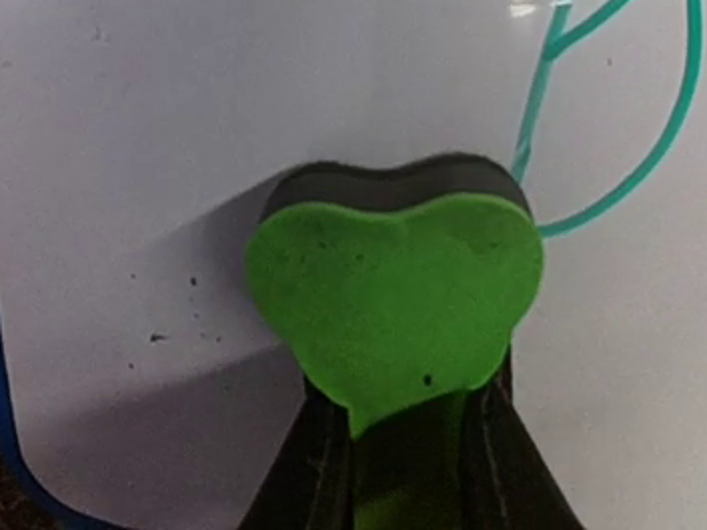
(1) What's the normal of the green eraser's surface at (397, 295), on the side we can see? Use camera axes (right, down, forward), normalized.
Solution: (-0.07, 0.35, -0.93)
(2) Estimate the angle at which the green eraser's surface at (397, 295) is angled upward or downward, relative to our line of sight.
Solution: down by 23 degrees
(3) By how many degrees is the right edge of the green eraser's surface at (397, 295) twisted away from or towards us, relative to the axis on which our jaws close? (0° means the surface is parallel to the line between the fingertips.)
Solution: 0 degrees
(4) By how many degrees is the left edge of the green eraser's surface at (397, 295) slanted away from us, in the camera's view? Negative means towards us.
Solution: 0
